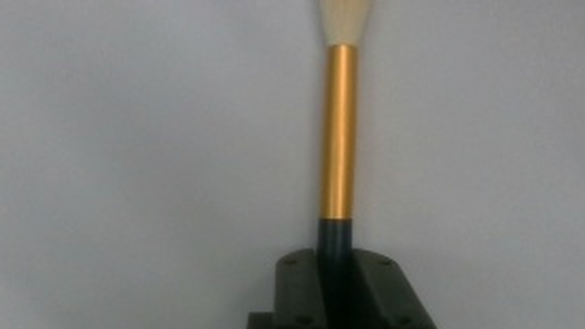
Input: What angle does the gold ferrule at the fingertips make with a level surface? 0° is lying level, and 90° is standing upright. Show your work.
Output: Ends: lower (336, 218); upper (343, 45)
Axis, upper to lower (right, down, forward): [-0.02, 1.00, 0.01]
Up: [-0.02, 0.03, -1.00]
Result: 1°.
